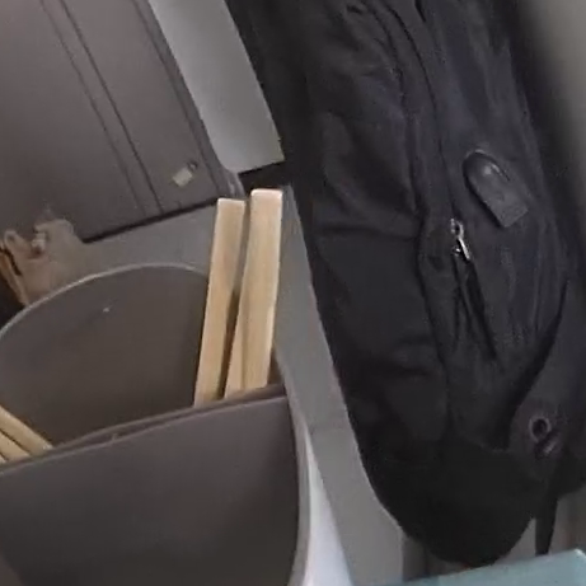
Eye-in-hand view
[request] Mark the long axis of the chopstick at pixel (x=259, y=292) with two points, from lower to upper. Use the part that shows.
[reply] (x=250, y=396) and (x=264, y=188)
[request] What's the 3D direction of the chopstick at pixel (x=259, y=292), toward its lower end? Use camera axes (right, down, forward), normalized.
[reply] (-0.11, 0.91, 0.39)
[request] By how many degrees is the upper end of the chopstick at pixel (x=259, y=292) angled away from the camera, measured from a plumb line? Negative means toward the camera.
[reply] -4
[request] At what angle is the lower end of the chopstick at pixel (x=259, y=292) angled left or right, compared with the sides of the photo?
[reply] 4 degrees left
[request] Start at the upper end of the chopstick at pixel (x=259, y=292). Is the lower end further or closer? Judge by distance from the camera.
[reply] further
